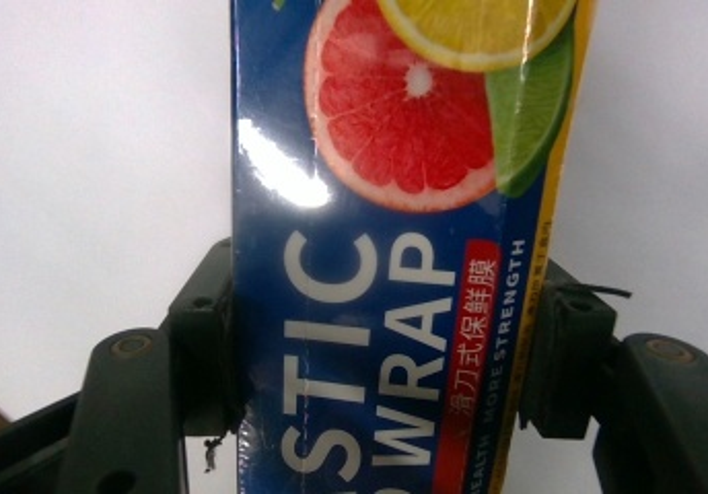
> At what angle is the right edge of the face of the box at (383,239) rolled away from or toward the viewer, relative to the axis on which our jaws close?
toward by 6 deg
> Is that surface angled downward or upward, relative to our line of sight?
down
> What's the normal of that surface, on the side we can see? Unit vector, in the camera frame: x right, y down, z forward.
(-0.03, 0.24, -0.97)
